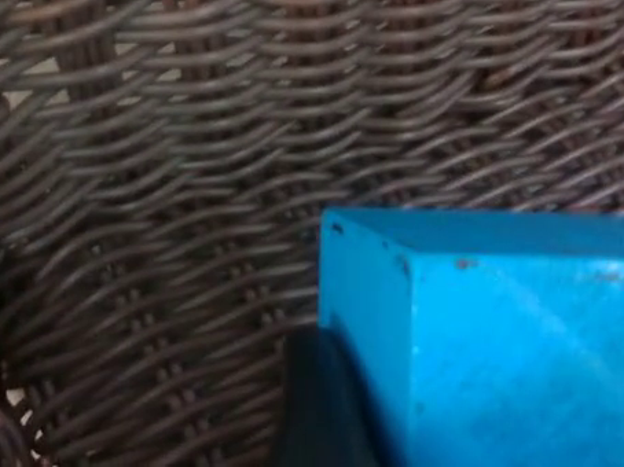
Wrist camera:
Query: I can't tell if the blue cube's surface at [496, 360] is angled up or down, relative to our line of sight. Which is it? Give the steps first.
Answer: Normal (right, down, forward): [0.08, 0.08, -0.99]
Result: Down.
